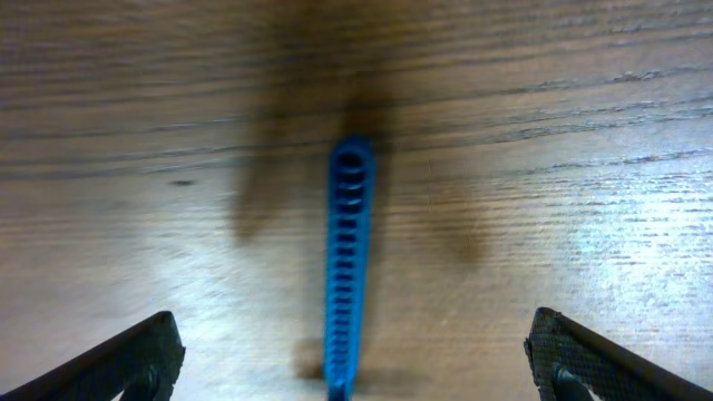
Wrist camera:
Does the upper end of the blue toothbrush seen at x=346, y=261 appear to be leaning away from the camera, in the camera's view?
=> nope
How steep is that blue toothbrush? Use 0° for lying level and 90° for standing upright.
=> 1 degree
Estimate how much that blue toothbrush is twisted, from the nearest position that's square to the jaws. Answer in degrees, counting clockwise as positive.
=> 3
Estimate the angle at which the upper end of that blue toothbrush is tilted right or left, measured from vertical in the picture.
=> 3 degrees right
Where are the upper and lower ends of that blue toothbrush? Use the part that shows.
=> x=353, y=137 and x=339, y=400
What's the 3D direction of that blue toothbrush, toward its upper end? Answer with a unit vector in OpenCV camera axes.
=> [0.05, -0.87, -0.49]
